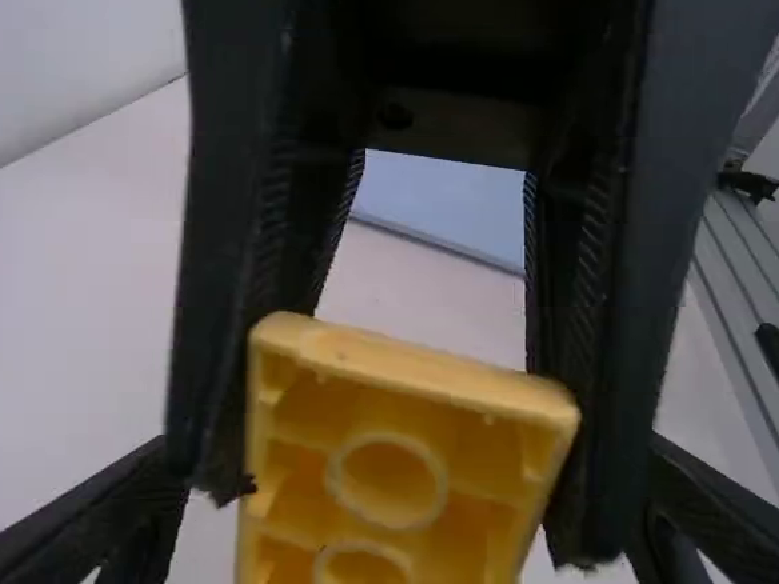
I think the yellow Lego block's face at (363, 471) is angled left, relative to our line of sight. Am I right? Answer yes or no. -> Yes.
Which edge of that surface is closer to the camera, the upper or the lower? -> Upper.
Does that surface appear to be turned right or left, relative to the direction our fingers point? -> Left.
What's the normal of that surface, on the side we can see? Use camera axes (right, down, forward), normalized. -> (-0.20, 0.37, -0.91)
